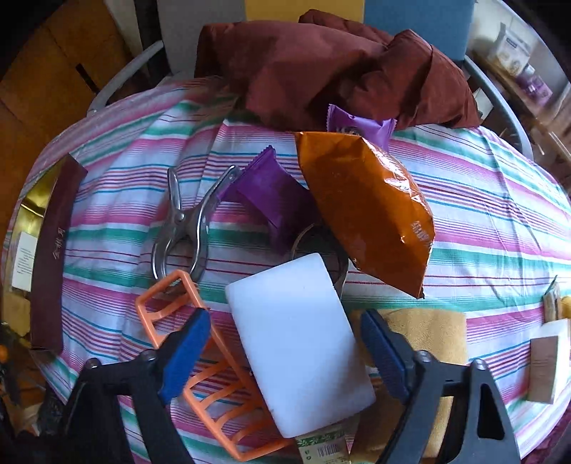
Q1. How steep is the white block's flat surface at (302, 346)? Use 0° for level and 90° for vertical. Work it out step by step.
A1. Normal (right, down, forward): x=-0.05, y=-0.34, z=-0.94
Up: x=-0.03, y=-0.36, z=-0.93
Result: 1°

